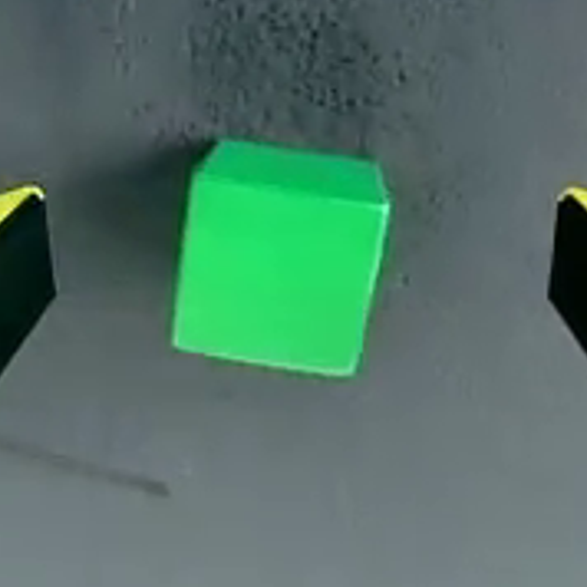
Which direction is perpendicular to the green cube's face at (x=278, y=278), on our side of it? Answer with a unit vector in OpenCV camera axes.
x=-0.03, y=0.41, z=-0.91
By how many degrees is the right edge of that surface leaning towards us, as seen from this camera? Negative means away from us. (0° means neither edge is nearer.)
3
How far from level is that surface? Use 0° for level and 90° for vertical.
2 degrees.
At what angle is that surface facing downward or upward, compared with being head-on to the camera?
Down by 23 degrees.
